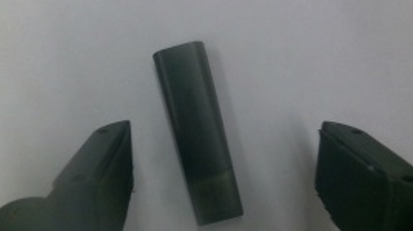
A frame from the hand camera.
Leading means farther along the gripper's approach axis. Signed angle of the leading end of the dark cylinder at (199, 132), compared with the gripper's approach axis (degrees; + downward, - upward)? -68
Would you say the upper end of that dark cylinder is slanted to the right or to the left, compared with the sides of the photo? Left.
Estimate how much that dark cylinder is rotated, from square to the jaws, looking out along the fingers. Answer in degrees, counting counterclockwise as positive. 14
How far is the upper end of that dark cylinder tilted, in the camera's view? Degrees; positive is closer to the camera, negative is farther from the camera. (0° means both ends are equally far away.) -2
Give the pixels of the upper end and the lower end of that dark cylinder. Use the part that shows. (179, 45) and (220, 221)
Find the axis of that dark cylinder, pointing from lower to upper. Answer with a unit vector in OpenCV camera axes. (-0.23, -0.97, 0.08)
